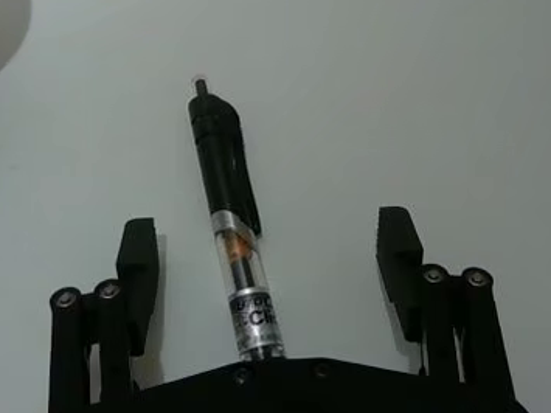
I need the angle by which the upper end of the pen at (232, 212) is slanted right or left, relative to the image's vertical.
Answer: 11° left
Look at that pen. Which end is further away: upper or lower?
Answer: upper
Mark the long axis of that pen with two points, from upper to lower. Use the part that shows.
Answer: (205, 77) and (261, 361)
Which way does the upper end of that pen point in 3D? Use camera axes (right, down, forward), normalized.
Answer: [-0.22, -0.91, 0.36]
